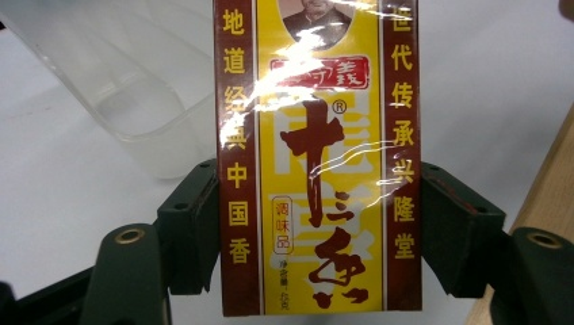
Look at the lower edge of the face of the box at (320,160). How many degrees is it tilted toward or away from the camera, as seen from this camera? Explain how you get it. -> Normal (right, down, forward): x=0.01, y=0.04, z=-1.00
Result: 2 degrees away from the camera
